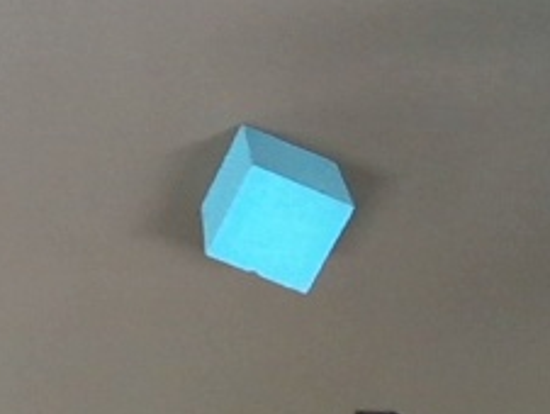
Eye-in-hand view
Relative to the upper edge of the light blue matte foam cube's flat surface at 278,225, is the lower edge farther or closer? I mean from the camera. farther
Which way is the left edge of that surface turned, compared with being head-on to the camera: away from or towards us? towards us
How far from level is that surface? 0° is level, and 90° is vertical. 1°
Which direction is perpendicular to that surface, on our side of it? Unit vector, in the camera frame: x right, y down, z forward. [0.13, 0.42, -0.90]
